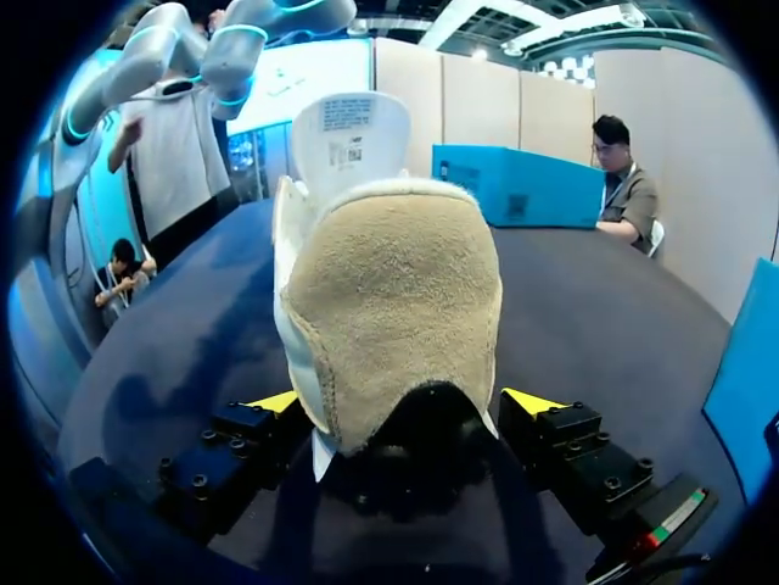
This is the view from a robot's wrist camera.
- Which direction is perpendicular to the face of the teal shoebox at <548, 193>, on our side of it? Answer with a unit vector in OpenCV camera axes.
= (0.18, 0.52, -0.84)
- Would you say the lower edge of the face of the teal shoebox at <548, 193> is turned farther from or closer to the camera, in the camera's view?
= farther
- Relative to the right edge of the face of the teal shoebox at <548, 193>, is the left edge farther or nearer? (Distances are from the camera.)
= nearer
